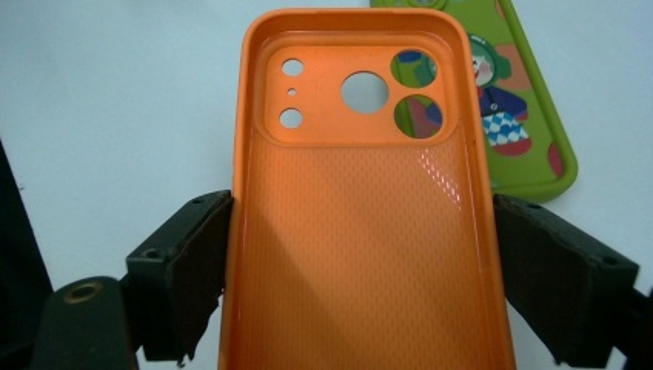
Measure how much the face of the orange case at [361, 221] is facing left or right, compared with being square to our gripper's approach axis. 0°
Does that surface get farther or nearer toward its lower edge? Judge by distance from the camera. Nearer
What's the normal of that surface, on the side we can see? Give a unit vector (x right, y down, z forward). [0.00, -0.28, -0.96]
